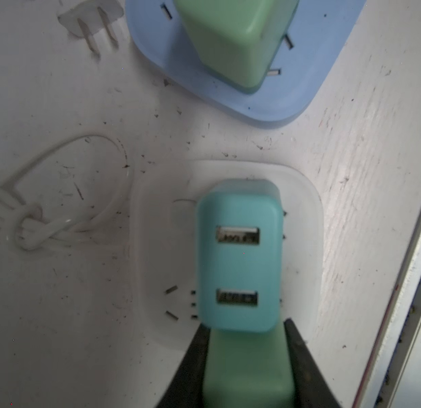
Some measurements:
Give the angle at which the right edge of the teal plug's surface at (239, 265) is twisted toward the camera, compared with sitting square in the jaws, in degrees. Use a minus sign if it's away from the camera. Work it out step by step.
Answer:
Normal (right, down, forward): [-0.22, 0.12, -0.97]
Line between the fingertips: [0.99, 0.00, -0.14]
Result: 5
